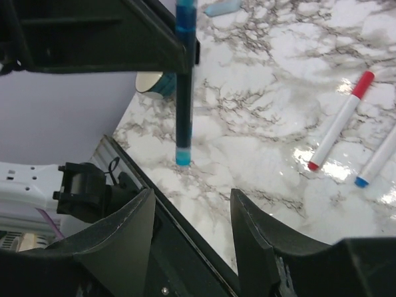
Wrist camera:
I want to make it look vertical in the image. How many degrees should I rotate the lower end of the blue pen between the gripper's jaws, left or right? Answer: turn it right by 3 degrees
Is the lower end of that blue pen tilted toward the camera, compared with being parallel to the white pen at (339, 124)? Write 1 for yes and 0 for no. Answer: 0
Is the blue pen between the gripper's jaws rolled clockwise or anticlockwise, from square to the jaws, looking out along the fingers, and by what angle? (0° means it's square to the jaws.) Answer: clockwise by 6 degrees
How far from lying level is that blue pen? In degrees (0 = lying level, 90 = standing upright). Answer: 37 degrees
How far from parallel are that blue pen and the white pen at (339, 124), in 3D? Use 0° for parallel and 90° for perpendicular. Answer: 38 degrees
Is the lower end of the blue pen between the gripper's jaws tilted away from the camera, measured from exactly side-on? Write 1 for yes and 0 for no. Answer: 1
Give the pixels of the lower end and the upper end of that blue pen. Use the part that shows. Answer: (181, 165) and (191, 0)
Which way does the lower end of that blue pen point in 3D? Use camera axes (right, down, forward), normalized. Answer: [-0.08, 0.82, 0.57]
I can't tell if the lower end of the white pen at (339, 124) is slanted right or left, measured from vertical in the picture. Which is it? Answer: left
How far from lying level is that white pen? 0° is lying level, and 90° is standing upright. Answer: 1 degree
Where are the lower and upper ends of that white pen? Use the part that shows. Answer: (311, 169) and (371, 72)
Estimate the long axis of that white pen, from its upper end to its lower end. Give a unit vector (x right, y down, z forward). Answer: [-0.49, 0.87, 0.07]
